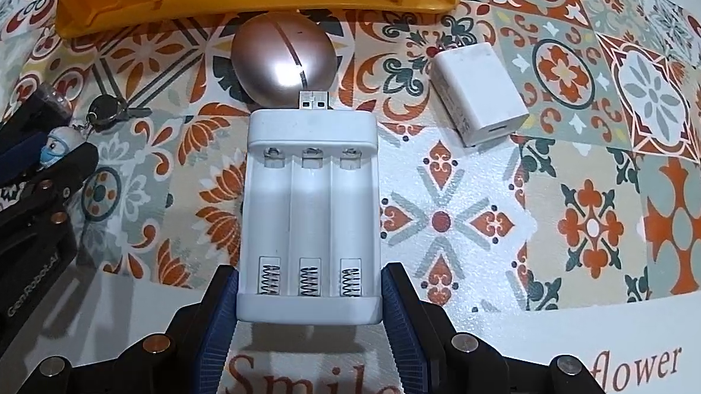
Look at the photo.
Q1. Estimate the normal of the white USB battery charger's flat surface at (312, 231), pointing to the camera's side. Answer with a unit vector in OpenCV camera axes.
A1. [0.08, -0.31, -0.95]

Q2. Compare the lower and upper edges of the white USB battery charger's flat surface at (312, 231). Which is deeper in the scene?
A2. upper

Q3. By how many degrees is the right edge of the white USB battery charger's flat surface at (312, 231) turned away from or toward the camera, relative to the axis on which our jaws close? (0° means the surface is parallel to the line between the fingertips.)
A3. 2° toward

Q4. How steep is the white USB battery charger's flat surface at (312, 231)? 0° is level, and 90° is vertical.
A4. 4°

